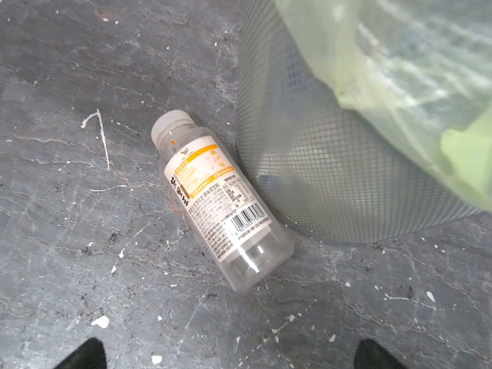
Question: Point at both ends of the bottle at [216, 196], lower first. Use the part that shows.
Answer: [266, 275] and [164, 114]

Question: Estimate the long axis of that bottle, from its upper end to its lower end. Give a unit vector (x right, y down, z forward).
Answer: x=0.57, y=0.78, z=-0.27

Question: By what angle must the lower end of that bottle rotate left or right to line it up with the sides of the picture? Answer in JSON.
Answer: {"turn": "left", "degrees": 33}

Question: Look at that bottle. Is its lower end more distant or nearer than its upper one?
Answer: nearer

